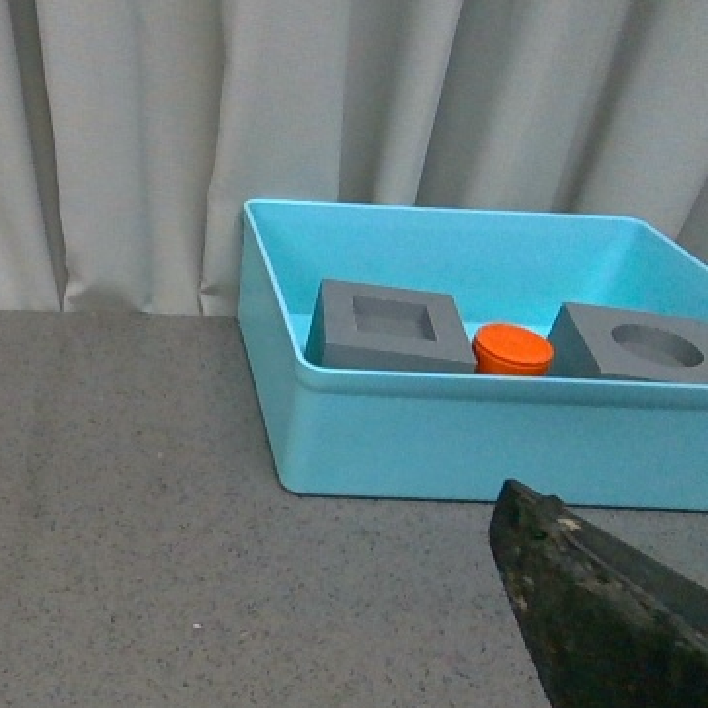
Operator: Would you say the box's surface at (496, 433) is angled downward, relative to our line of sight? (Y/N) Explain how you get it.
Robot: Normal (right, down, forward): x=0.21, y=0.63, z=-0.75
Result: Y
